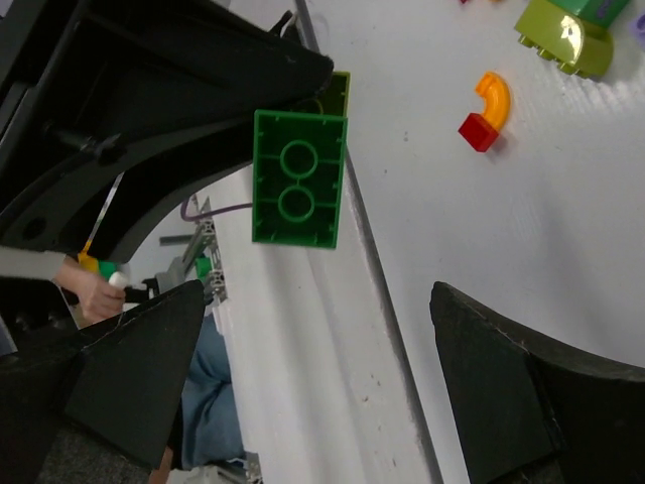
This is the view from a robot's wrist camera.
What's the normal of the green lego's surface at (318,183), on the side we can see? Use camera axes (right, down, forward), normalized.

(0.00, 0.17, -0.99)

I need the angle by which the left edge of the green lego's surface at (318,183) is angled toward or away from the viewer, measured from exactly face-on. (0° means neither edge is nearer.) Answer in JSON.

{"direction": "away", "degrees": 1}

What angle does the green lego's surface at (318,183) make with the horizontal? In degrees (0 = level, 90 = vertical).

59 deg

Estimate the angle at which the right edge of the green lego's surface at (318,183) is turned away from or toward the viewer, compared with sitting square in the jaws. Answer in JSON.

{"direction": "away", "degrees": 2}

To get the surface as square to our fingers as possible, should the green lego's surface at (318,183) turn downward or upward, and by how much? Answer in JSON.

{"turn": "down", "degrees": 41}

